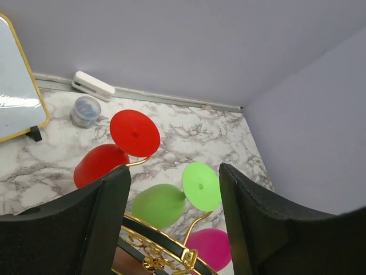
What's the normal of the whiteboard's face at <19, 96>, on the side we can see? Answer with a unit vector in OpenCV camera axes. x=0.83, y=0.07, z=-0.55
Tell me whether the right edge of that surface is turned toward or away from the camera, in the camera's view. Away.
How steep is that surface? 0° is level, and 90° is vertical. 33 deg.
